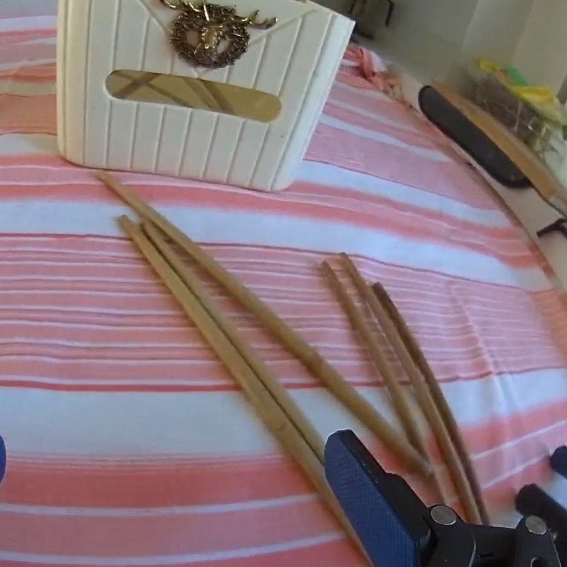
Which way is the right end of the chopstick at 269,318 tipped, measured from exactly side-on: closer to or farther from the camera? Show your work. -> Ends: right 425,478; left 97,170
Axis, left to right (right, down, forward): (0.74, 0.64, -0.19)
Result: closer to the camera
